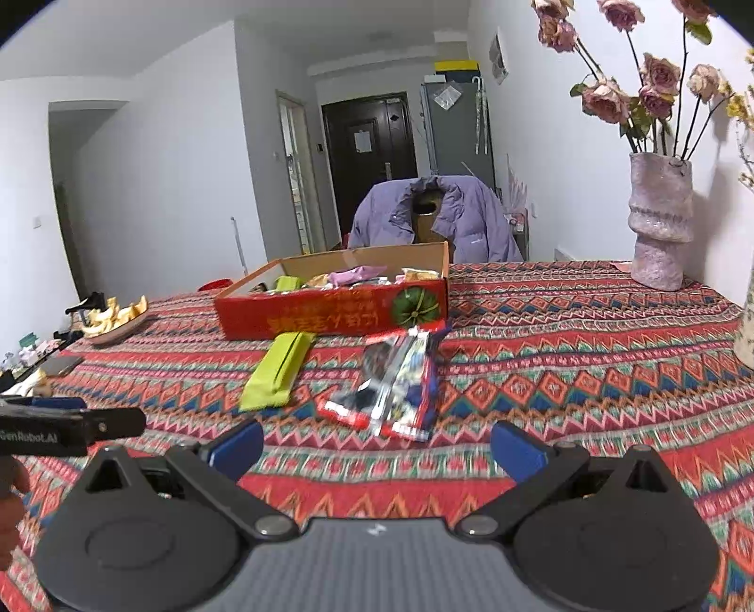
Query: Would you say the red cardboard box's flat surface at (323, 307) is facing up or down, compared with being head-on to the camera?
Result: Down
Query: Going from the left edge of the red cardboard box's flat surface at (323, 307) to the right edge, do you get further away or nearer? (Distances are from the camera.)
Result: Nearer
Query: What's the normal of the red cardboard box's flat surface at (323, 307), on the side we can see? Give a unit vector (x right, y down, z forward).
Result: (-0.19, 0.39, -0.90)
